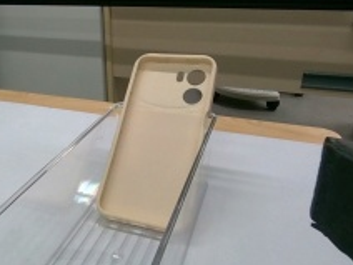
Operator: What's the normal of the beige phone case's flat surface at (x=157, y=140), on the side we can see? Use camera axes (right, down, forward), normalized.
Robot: (-0.10, -0.47, -0.88)
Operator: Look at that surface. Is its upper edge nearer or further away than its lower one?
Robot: Further away
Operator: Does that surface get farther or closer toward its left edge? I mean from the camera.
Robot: Farther
